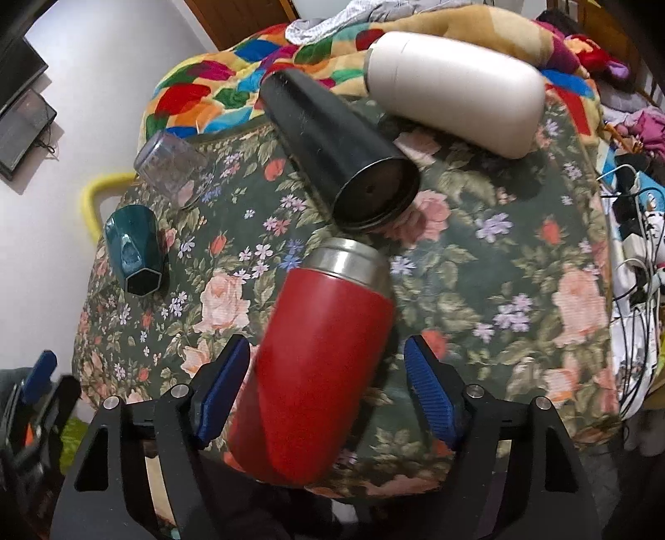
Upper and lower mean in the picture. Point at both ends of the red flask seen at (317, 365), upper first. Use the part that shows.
(360, 243) and (269, 483)
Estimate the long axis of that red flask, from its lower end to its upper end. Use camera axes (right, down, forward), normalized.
x=0.33, y=-0.91, z=0.23
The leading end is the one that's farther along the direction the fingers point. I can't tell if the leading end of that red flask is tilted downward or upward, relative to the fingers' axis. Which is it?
up
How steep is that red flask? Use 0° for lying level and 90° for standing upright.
0 degrees
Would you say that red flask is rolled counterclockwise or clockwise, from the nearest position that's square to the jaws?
CW
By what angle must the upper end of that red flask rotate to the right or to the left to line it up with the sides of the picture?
turn it 21 degrees left
